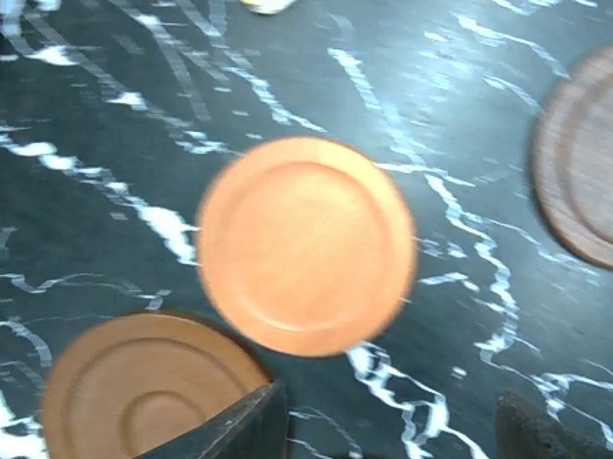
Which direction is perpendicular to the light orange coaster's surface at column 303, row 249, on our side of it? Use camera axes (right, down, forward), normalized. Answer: [-0.19, 0.02, -0.98]
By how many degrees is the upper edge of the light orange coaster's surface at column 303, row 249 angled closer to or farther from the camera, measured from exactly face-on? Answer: 3 degrees closer.
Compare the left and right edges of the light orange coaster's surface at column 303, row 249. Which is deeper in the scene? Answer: Left.
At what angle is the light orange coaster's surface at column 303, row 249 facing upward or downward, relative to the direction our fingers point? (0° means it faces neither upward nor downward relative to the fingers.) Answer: 38 degrees up.
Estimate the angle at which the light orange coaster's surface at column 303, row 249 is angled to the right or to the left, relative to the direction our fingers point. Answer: 2 degrees left.
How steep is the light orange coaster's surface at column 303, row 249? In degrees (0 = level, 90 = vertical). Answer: 1 degree.
